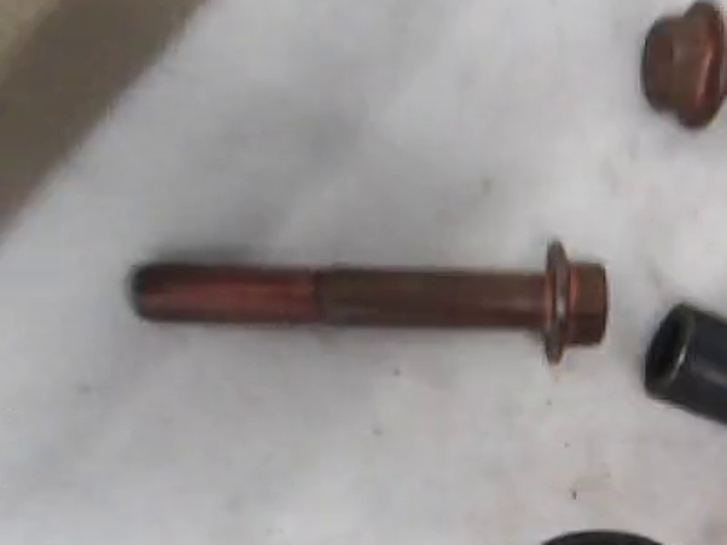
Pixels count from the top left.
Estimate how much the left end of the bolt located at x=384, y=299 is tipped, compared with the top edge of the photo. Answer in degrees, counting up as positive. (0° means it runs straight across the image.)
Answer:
2
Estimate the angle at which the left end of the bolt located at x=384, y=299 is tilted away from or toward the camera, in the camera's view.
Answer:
6° away from the camera
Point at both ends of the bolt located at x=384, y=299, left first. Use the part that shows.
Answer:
x=131, y=288 and x=607, y=308
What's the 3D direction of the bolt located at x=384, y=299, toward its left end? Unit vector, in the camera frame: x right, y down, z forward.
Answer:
(-0.99, -0.03, 0.12)
